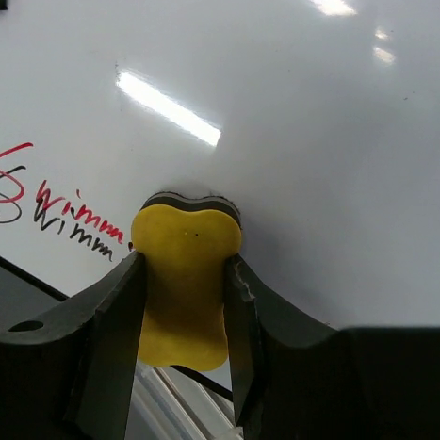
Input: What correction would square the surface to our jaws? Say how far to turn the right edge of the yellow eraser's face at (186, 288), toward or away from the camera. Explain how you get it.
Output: Normal (right, down, forward): (-0.02, 0.35, -0.94)
Line between the fingertips: (1.00, 0.01, 0.05)
Result: Turn it away from the camera by 4°
